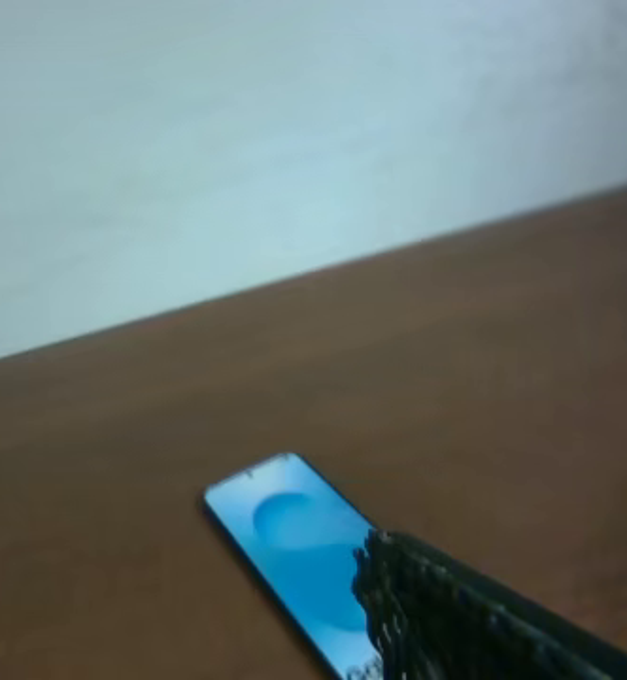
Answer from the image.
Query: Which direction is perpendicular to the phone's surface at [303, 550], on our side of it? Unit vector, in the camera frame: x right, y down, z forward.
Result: (-0.04, -0.84, -0.55)
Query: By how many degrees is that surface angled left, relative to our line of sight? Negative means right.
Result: 1
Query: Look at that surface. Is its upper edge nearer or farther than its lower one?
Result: farther
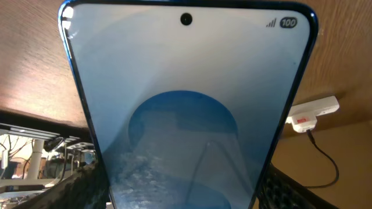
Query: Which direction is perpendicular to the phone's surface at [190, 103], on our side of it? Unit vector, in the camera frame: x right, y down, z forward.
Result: (-0.05, 0.49, -0.87)
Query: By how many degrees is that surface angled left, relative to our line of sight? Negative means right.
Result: 2
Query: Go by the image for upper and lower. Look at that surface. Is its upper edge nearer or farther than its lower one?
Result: nearer
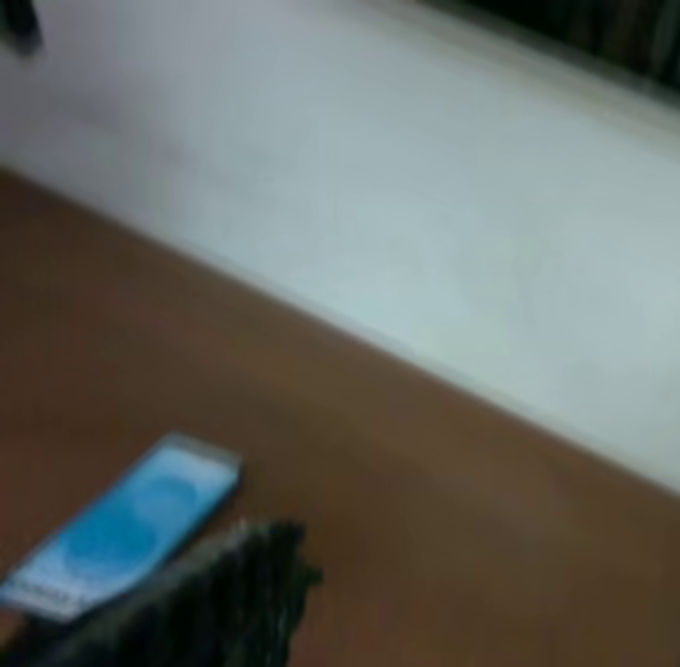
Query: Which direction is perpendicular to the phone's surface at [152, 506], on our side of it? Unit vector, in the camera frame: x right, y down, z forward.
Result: (0.13, -0.80, -0.59)
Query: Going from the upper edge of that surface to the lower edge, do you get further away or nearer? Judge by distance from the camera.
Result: nearer
